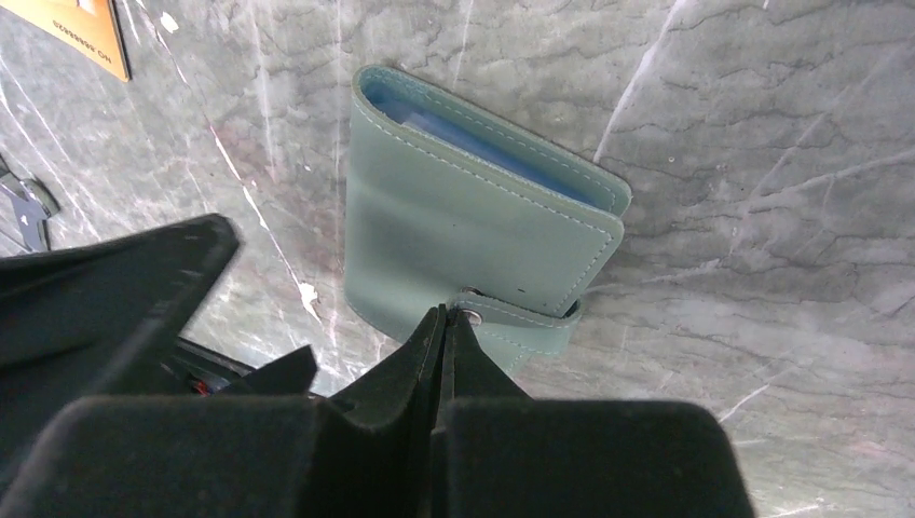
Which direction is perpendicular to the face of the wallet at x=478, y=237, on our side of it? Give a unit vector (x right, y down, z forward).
x=-0.39, y=0.69, z=-0.61
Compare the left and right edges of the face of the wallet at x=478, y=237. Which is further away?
the left edge
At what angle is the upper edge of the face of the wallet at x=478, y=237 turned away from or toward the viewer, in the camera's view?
45 degrees toward the viewer
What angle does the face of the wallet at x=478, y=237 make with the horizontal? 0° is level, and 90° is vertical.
3 degrees
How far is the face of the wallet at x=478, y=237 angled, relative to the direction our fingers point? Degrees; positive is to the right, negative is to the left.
-22
